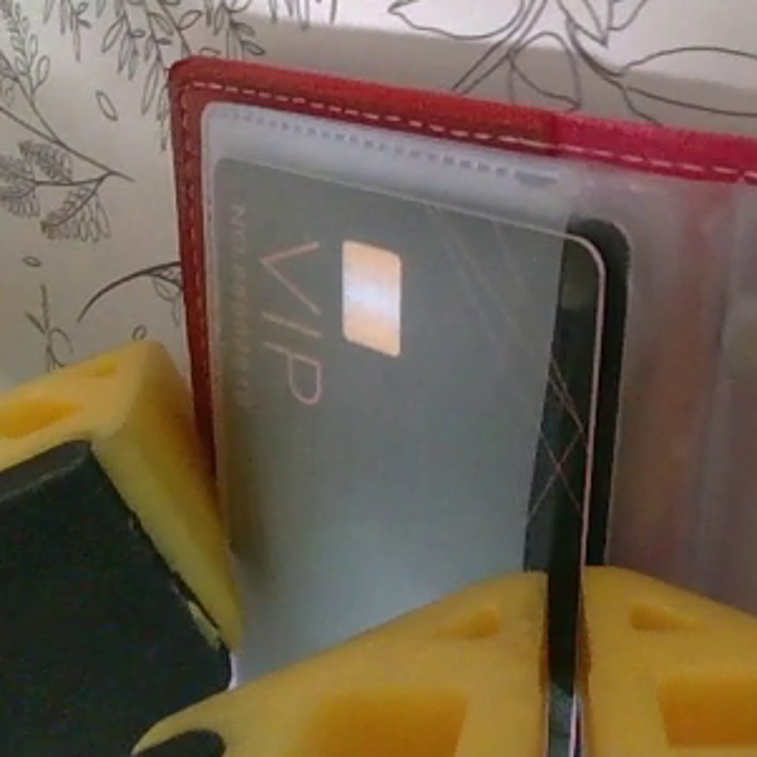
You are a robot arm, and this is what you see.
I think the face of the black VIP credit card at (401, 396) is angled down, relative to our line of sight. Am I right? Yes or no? yes
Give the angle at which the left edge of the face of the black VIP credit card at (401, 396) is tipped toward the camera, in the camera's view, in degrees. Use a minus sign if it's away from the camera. -44
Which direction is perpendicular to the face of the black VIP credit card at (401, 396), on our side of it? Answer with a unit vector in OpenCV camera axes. x=-0.68, y=0.28, z=-0.68
